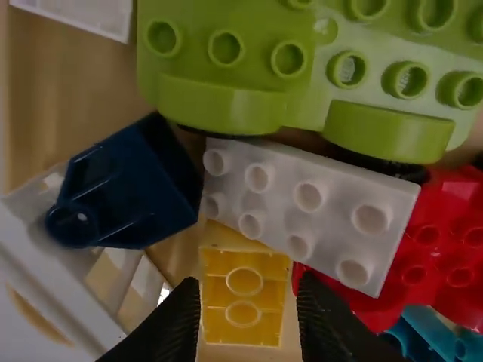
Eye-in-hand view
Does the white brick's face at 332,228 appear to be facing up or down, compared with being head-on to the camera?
down
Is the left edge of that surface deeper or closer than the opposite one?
deeper
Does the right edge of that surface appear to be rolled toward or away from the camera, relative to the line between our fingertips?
toward
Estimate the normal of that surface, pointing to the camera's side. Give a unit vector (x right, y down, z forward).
[-0.47, 0.22, -0.85]
